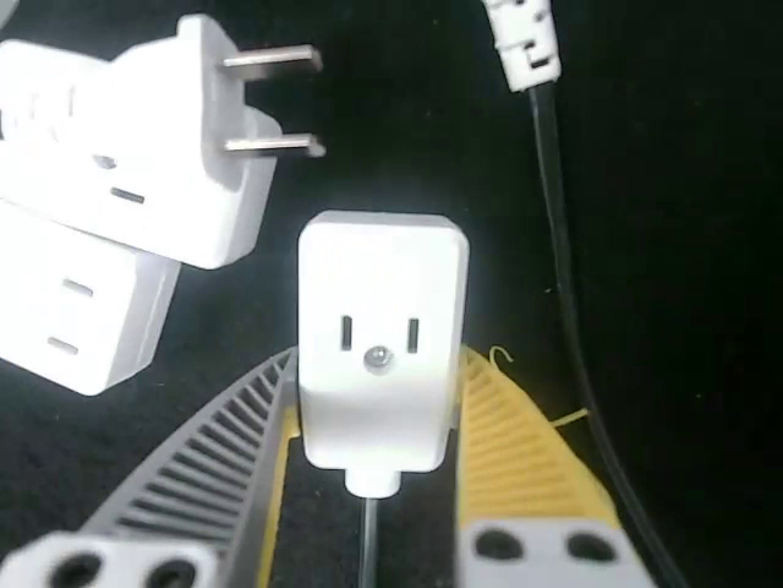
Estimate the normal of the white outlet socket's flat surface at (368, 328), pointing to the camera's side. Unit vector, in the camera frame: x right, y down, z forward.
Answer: [-0.02, 0.28, -0.96]
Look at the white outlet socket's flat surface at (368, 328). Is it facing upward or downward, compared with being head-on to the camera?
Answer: Down.
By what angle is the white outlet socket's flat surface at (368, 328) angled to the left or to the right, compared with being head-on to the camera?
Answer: Left by 4°.
